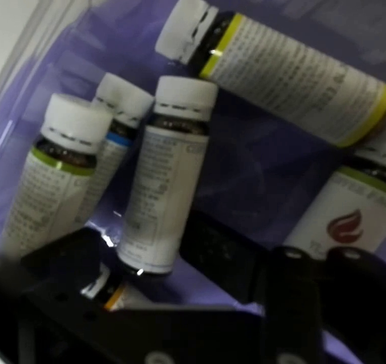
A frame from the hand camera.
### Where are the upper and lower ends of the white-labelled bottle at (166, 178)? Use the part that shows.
(192, 78) and (141, 275)

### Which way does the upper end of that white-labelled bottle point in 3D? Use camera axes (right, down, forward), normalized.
x=0.25, y=-0.94, z=-0.22

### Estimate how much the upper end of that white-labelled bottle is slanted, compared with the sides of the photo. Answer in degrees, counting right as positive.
15

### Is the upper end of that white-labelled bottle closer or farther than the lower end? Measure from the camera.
Closer.

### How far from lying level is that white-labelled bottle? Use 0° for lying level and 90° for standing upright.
3°.

